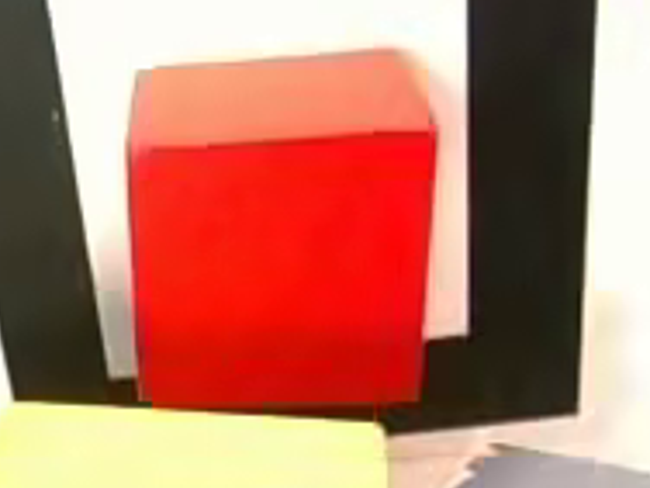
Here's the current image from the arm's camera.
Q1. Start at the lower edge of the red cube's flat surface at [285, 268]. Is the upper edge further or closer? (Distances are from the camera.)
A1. closer

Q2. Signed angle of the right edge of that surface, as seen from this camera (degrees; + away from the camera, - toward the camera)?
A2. 4

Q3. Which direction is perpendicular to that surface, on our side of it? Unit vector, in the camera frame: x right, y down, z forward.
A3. x=0.09, y=0.42, z=-0.90

